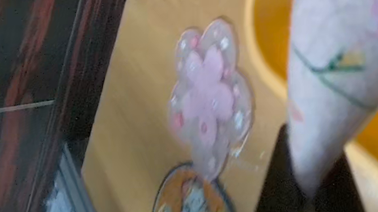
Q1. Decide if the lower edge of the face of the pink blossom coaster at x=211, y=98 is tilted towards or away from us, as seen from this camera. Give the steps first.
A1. Normal (right, down, forward): x=-0.83, y=0.10, z=-0.54
Result: away from us

